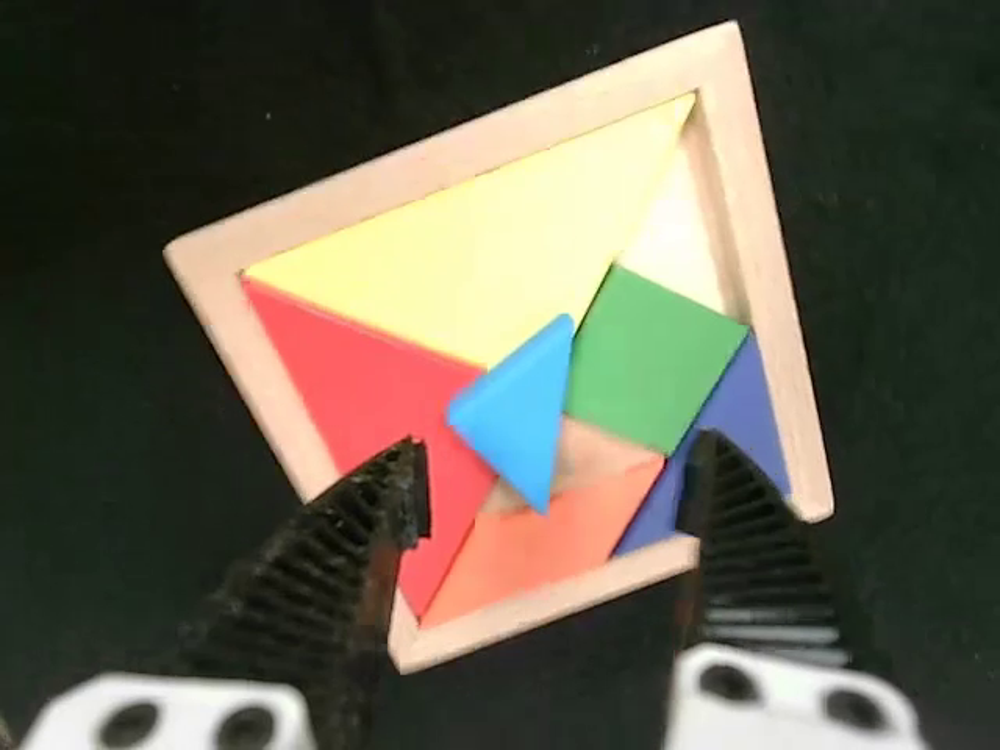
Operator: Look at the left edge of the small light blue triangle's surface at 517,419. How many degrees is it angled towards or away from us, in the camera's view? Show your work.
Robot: Normal (right, down, forward): [0.14, 0.33, -0.93]
Result: towards us by 10°
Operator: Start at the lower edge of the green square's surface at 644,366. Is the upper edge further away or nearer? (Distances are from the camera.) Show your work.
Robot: Normal (right, down, forward): [0.15, 0.32, -0.93]
Result: nearer
